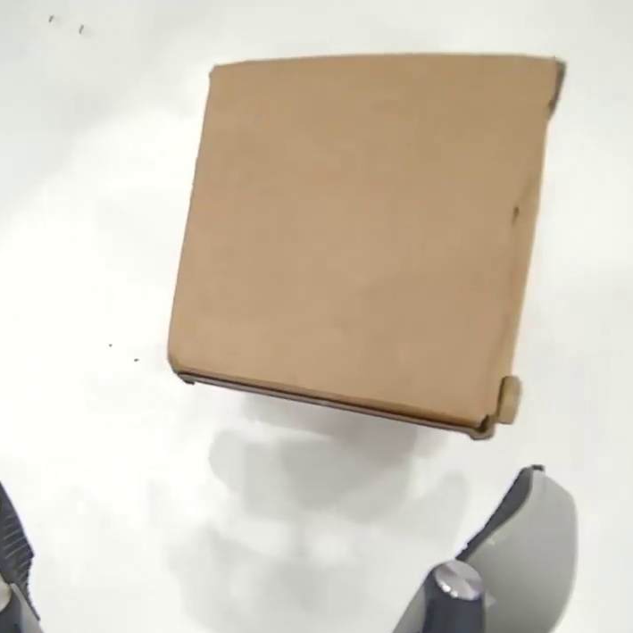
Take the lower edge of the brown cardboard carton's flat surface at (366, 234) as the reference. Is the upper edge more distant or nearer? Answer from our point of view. More distant
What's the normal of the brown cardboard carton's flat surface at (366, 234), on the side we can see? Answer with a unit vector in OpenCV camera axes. (-0.13, -0.24, -0.96)
